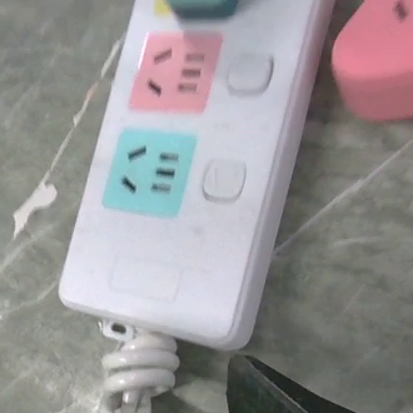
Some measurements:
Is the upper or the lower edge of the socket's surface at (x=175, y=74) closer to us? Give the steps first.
Normal (right, down, forward): (-0.28, -0.28, -0.92)
Result: the lower edge
